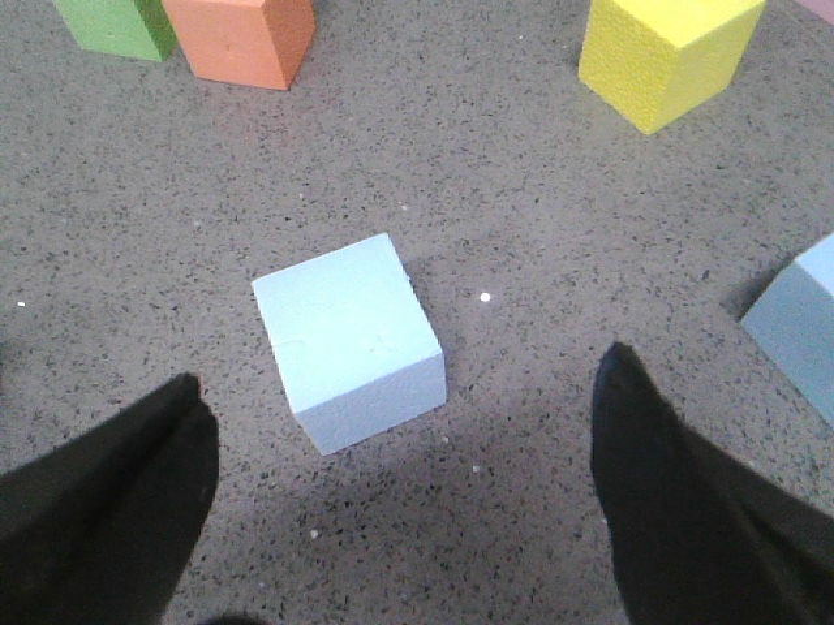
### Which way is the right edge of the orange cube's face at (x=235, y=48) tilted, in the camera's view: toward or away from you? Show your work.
Normal (right, down, forward): x=-0.24, y=0.88, z=-0.41
Result: toward me

